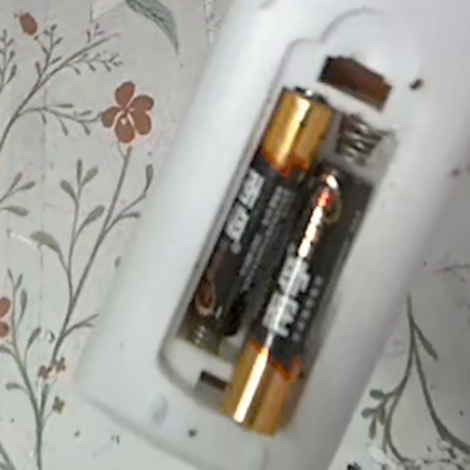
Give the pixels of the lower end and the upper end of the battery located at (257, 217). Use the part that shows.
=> (200, 344) and (312, 95)
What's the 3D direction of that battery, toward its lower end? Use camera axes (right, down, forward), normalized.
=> (-0.42, 0.85, 0.32)
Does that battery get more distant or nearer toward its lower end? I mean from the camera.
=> more distant
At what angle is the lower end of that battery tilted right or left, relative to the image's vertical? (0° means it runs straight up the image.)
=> left by 24 degrees
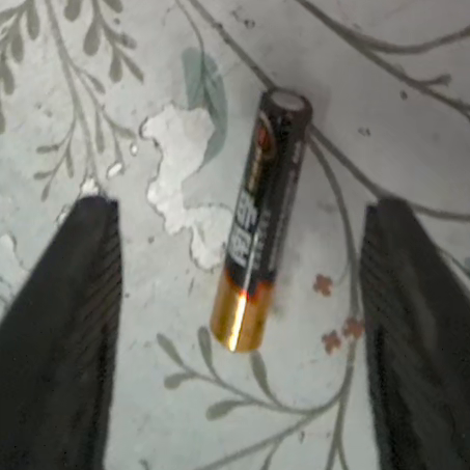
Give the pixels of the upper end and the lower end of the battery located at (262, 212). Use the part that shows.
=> (292, 92) and (228, 349)
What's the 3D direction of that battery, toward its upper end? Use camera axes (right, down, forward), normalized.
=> (0.24, -0.82, -0.52)
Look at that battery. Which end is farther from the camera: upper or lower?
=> lower
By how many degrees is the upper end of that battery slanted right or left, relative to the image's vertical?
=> right by 14 degrees
